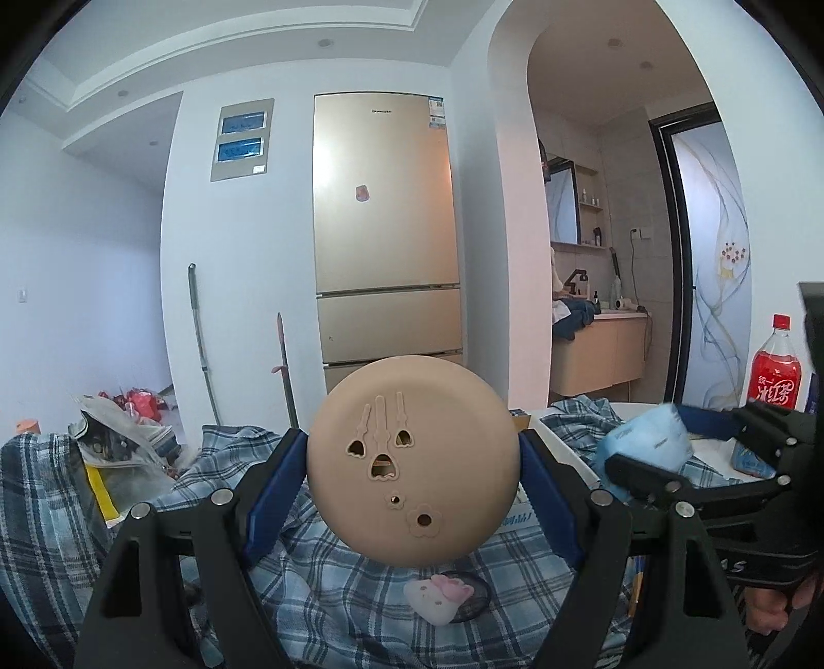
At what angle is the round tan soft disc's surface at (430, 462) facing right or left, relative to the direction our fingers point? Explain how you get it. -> Normal (right, down, forward): x=-0.06, y=-0.36, z=-0.93
Fingers: x=-0.01, y=-0.23, z=0.97
Result: left by 5°
